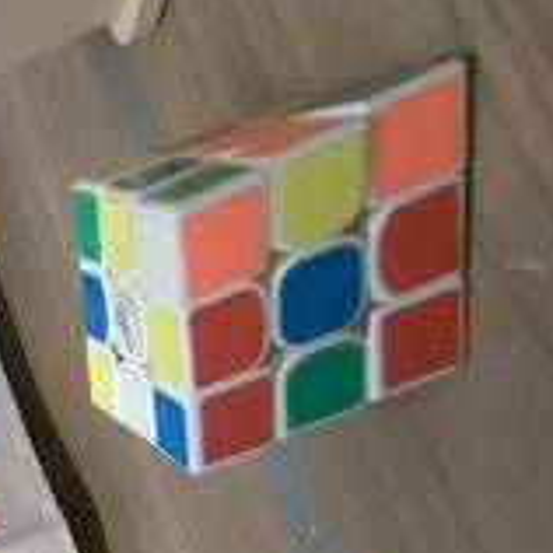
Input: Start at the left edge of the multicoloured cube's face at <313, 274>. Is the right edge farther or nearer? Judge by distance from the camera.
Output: Farther.
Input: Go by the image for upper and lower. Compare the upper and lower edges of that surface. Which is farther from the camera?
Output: The lower edge.
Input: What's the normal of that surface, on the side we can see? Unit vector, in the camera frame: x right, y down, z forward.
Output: (0.53, 0.14, -0.84)
